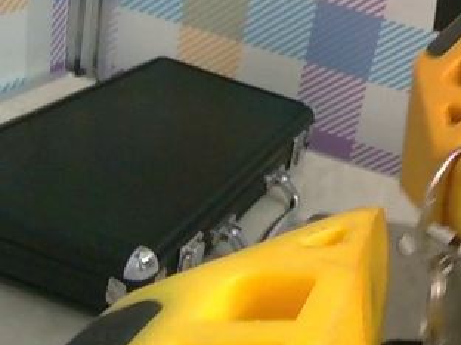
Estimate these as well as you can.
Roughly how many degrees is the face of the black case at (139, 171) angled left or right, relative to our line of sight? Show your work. Normal (right, down, forward): (0.12, -0.82, -0.55)
Result: 6 degrees right
